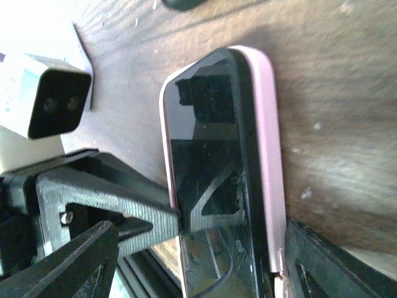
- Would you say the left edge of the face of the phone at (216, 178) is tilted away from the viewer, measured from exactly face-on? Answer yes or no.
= Yes.
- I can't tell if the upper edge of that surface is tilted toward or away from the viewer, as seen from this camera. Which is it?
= Toward the viewer.
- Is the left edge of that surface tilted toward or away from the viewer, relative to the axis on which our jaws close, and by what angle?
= 57 deg away from the viewer.
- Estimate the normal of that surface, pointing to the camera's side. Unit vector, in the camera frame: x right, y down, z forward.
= x=-0.84, y=0.14, z=-0.52
